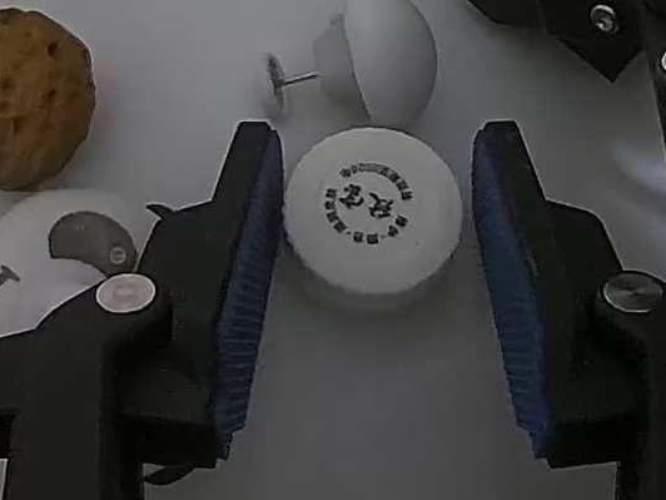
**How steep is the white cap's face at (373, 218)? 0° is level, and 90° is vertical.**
5°

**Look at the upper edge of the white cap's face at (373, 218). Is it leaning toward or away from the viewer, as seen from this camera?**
away

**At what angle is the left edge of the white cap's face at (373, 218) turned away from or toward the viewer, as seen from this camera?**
toward by 7°

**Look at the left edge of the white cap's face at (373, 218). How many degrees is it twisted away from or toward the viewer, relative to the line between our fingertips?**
toward by 6°

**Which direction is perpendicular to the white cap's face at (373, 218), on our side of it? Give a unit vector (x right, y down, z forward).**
x=0.07, y=-0.21, z=-0.98

